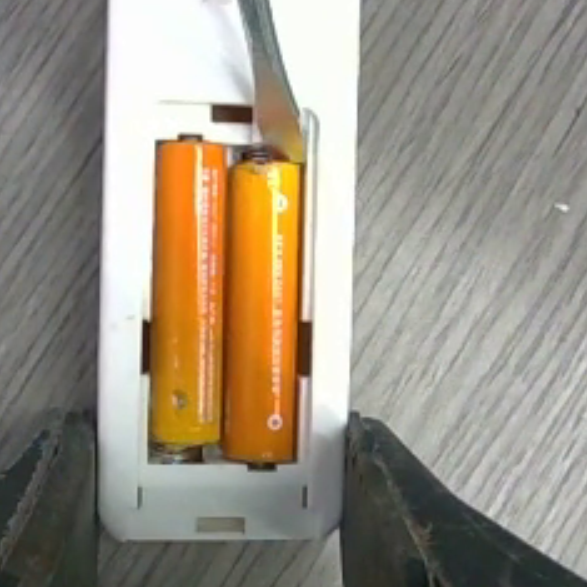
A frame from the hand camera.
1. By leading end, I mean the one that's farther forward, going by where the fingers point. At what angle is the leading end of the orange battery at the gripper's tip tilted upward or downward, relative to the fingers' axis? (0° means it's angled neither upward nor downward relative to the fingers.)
up by 42°
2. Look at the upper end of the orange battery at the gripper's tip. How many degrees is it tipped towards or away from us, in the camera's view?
towards by 2°
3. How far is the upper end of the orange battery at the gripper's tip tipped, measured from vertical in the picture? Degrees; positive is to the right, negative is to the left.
2
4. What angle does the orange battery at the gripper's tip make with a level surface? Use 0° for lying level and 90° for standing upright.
2°
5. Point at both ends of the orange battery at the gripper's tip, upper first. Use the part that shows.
(269, 153) and (256, 463)
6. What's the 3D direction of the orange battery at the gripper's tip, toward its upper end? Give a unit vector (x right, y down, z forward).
x=0.04, y=-1.00, z=-0.01
